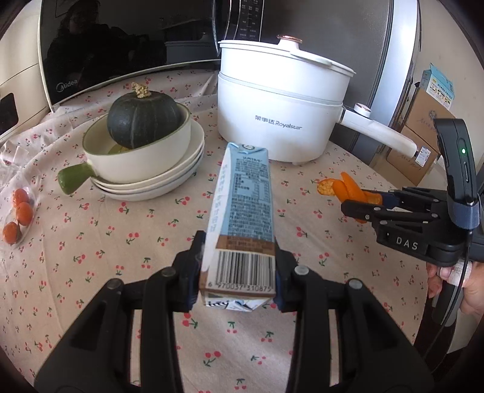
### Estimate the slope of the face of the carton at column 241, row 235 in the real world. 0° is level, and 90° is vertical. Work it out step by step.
Normal (right, down, forward): x=0.19, y=-0.65, z=-0.74
Up: x=0.11, y=-0.67, z=-0.73
Result: 5°

